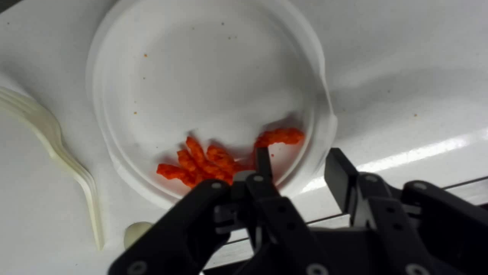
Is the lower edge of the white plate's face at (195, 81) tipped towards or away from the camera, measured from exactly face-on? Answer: Away.
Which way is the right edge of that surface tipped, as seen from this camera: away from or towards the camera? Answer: Towards.
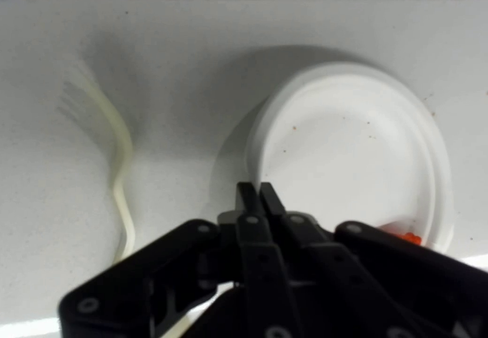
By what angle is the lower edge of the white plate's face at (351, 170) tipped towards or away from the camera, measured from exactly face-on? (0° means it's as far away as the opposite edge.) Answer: 12 degrees away.
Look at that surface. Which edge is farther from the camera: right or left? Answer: Right.
